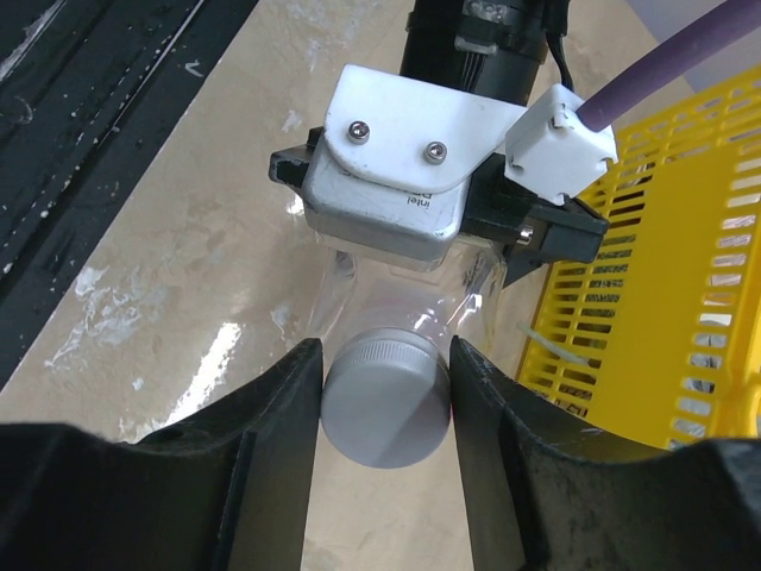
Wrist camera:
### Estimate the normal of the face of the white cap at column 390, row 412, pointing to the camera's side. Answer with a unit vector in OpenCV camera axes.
[-0.04, 0.38, -0.93]

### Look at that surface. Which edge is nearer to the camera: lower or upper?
The upper edge.

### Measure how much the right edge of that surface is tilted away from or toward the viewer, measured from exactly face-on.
1° toward the viewer.

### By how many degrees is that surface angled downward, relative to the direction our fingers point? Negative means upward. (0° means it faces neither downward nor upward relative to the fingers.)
-27

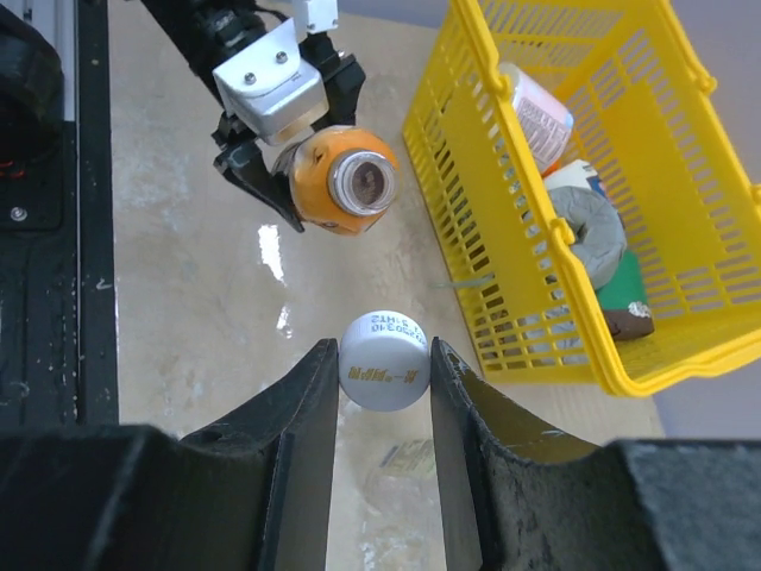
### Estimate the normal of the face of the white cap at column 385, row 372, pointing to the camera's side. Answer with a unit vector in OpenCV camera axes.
[0.11, 0.45, -0.89]

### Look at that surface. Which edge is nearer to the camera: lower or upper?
The upper edge.

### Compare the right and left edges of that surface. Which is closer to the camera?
The left edge.

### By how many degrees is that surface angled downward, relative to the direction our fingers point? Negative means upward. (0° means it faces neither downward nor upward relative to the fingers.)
-22

